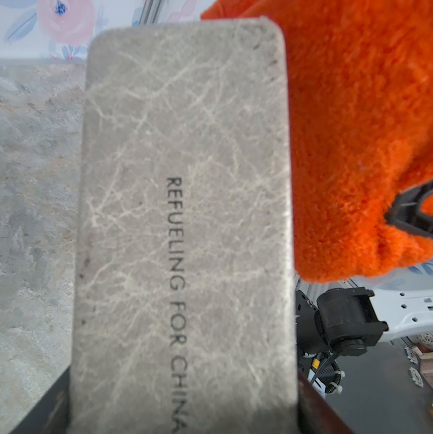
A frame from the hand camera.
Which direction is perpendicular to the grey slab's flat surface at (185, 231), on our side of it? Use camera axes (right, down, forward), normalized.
[0.09, -0.09, -0.99]
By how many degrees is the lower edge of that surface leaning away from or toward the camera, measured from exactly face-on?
Toward by 2 deg.
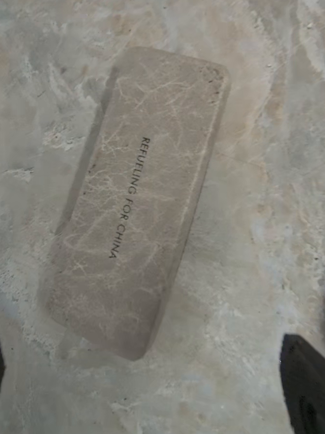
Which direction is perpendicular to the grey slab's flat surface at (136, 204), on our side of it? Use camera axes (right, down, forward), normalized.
[-0.20, 0.01, -0.98]
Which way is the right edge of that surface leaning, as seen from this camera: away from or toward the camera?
Toward.
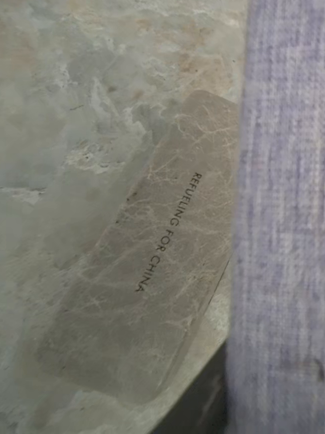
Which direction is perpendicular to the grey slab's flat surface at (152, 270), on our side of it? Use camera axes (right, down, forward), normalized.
[-0.27, -0.11, -0.96]
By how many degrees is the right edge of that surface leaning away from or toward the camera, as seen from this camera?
Toward by 16 deg.
